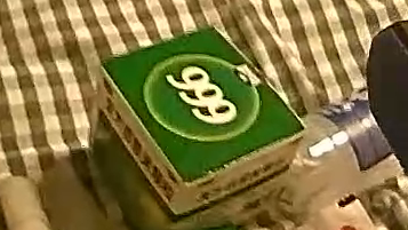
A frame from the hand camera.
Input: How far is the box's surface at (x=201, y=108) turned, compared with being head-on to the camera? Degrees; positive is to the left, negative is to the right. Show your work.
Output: Normal (right, down, forward): x=0.19, y=-0.63, z=-0.76
Result: -14
